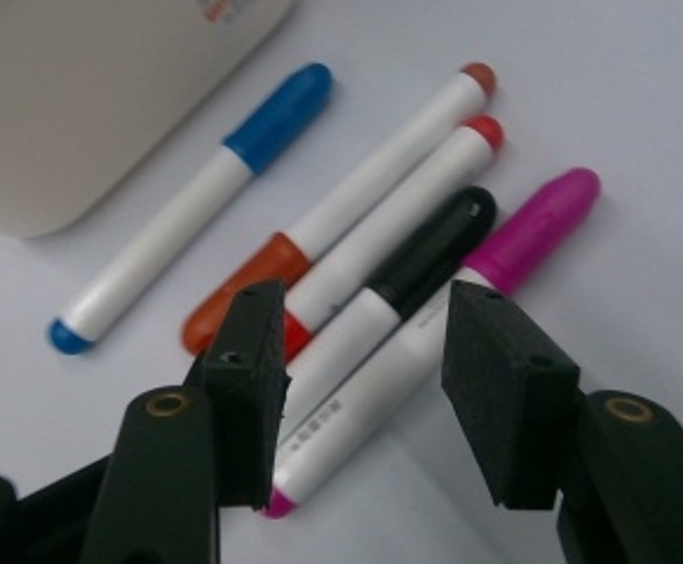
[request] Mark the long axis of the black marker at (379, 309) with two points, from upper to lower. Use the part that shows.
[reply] (492, 196) and (269, 419)
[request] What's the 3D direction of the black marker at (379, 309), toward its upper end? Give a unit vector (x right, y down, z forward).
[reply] [0.71, -0.70, 0.12]
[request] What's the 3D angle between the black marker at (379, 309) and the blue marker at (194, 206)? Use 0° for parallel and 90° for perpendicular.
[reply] 3 degrees
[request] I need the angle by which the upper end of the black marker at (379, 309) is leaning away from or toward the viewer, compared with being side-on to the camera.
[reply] away from the viewer by 8 degrees
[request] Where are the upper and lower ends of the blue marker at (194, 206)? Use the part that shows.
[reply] (327, 69) and (57, 348)
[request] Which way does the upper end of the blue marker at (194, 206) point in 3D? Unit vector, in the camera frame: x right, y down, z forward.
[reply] [0.66, -0.73, 0.14]
